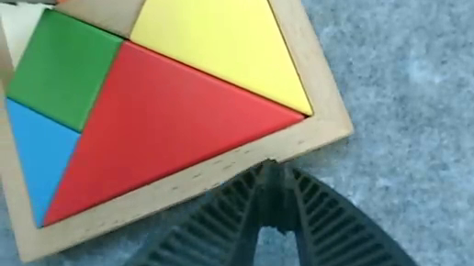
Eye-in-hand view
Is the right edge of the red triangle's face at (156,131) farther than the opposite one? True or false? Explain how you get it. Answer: Normal (right, down, forward): (-0.29, 0.00, -0.96)
Result: false
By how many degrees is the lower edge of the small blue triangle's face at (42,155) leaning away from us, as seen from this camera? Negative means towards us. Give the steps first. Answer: Normal (right, down, forward): (-0.32, -0.01, -0.95)
Result: 1
